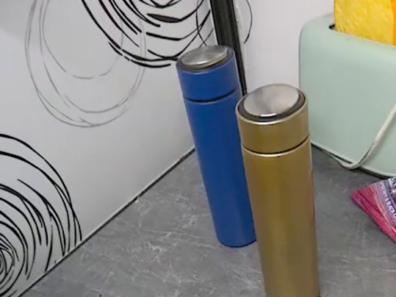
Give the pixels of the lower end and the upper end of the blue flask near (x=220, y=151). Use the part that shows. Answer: (x=236, y=247) and (x=202, y=46)
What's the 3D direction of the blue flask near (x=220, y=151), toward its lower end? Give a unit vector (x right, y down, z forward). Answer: [0.18, 0.86, 0.48]
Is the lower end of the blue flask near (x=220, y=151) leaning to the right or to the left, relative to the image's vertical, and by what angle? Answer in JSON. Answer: {"direction": "right", "degrees": 10}
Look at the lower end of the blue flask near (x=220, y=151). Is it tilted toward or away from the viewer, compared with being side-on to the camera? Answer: Away
